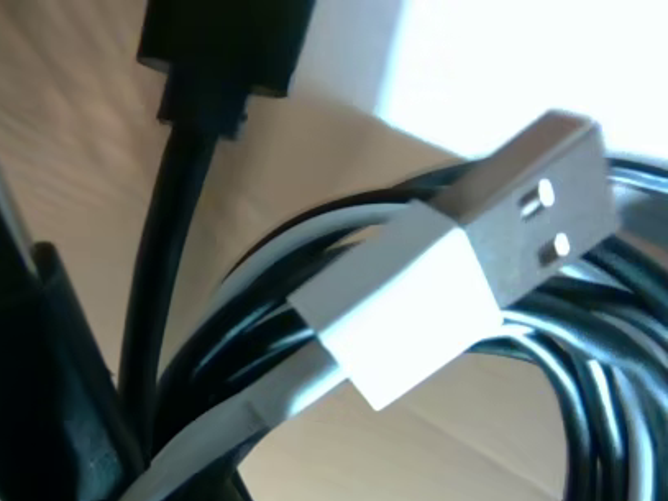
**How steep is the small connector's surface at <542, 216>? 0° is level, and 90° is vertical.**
51 deg

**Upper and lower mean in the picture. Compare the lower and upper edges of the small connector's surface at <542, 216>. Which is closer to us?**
The upper edge

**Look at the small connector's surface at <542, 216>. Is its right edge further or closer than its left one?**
Further

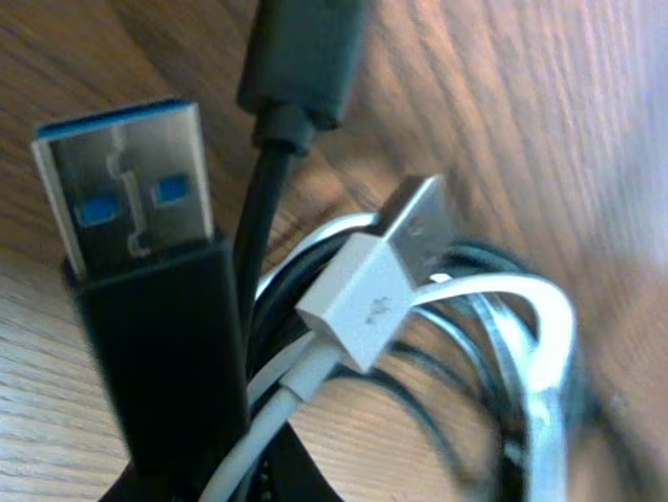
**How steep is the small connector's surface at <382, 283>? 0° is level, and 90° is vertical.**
19 deg

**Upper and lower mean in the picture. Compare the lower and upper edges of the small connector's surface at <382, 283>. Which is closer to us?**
The upper edge

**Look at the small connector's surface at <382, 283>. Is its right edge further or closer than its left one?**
Further

